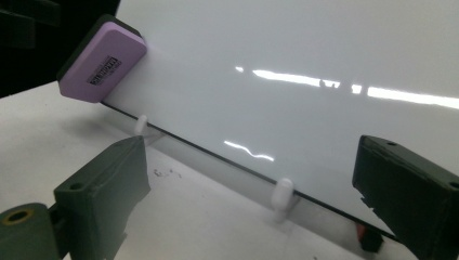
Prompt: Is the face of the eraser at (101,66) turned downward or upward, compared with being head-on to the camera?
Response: Down.

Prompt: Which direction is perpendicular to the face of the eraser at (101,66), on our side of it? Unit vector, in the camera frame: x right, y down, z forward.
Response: x=0.41, y=0.78, z=-0.48

